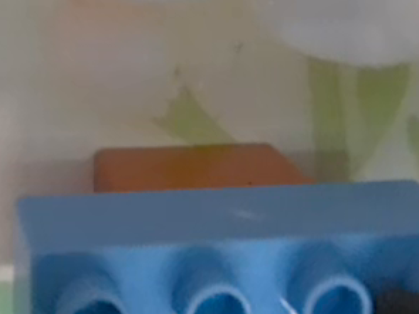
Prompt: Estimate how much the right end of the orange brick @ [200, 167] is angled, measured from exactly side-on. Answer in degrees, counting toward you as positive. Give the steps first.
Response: Ends: right [310, 164]; left [92, 170]
Axis, left to right (right, down, forward): (0.94, -0.03, 0.34)
Result: -20

